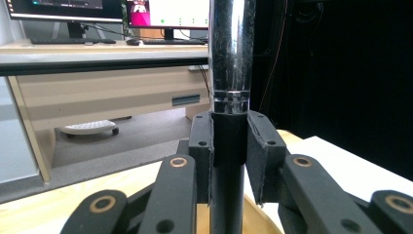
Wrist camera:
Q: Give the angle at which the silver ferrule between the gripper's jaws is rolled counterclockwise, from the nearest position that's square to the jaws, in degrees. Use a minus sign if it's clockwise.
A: -1
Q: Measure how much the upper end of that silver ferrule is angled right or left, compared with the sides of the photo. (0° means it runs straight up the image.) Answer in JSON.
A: {"direction": "right", "degrees": 3}
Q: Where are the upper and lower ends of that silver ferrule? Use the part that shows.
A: column 234, row 0 and column 228, row 113
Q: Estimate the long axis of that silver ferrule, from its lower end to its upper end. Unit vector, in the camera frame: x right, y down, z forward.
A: [0.02, -0.97, -0.25]
